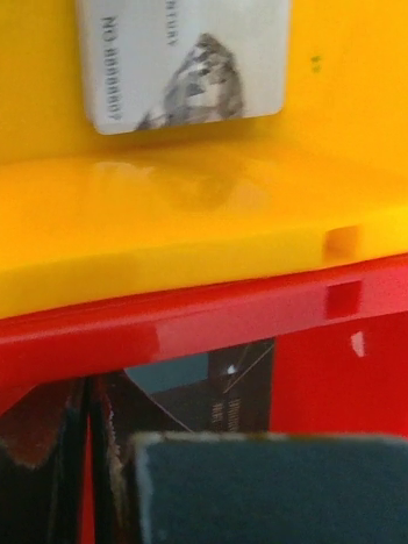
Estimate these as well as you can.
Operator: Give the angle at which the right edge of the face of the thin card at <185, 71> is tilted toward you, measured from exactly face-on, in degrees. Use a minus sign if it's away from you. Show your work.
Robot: Normal (right, down, forward): (0.36, 0.38, -0.85)
Result: -19
